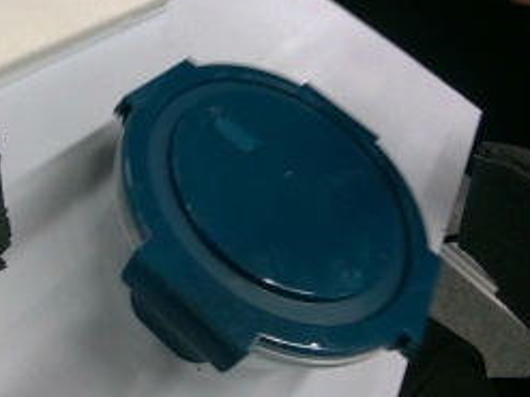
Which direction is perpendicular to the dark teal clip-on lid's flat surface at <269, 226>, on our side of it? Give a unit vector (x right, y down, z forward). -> x=0.45, y=-0.53, z=-0.72
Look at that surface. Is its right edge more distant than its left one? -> Yes
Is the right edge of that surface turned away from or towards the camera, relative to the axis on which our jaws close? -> Away
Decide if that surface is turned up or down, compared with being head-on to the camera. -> Up
